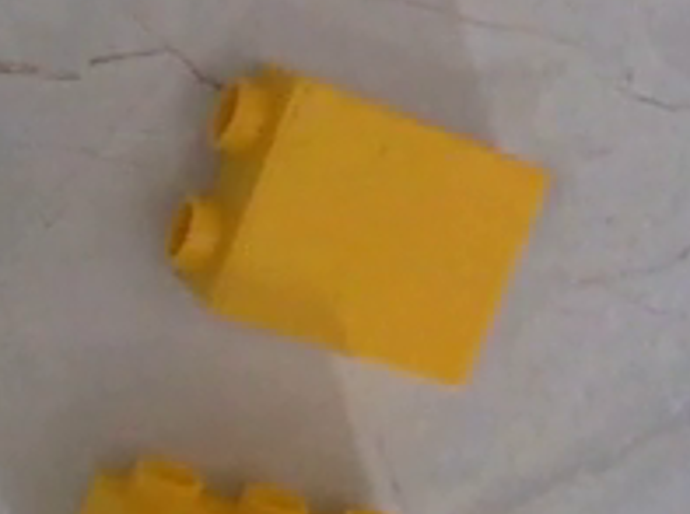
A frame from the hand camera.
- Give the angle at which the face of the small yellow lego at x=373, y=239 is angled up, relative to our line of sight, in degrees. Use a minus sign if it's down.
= -15
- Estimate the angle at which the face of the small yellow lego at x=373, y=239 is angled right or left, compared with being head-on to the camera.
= right by 22 degrees
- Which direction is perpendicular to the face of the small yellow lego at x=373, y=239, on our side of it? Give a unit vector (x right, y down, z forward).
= [0.35, 0.25, -0.90]
